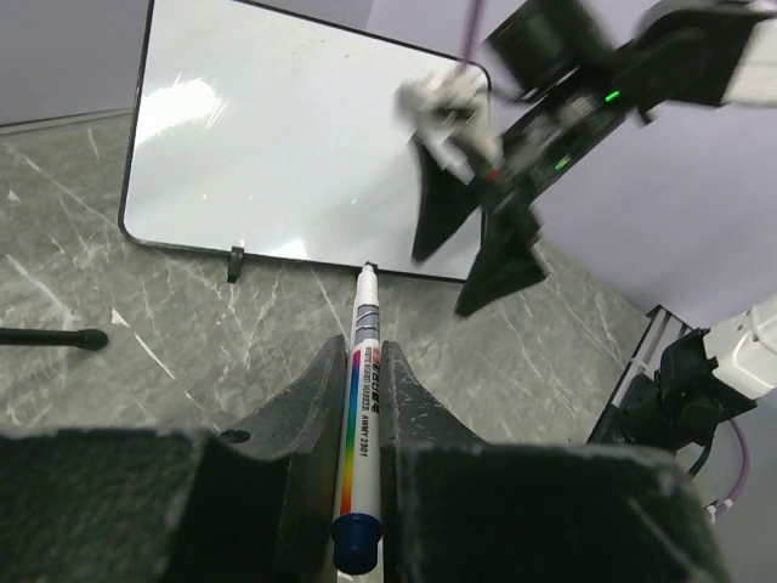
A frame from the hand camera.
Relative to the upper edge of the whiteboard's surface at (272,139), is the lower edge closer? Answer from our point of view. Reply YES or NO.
YES

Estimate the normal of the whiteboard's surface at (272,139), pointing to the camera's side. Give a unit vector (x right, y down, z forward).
(0.31, -0.08, -0.95)

